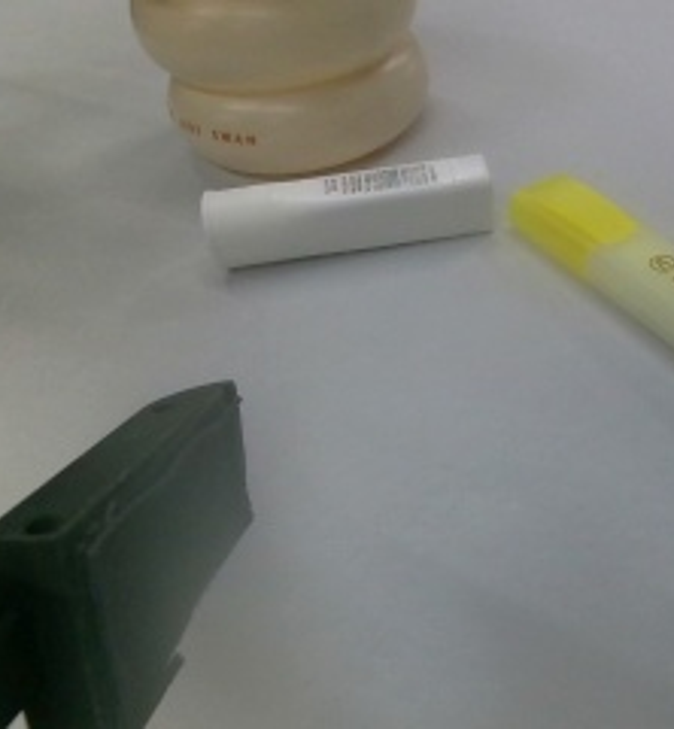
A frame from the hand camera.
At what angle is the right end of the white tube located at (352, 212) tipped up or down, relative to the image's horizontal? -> 8 degrees up
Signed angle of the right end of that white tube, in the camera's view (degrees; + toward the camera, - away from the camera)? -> 2
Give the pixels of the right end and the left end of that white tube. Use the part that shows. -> (492, 193) and (203, 231)
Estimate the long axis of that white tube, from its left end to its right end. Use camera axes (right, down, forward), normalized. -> [0.98, -0.16, -0.10]
